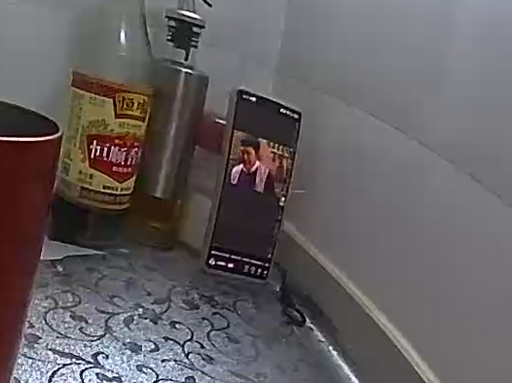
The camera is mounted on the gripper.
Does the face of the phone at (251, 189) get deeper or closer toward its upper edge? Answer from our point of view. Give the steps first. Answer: Normal (right, down, forward): [0.54, 0.23, -0.81]
Result: Closer
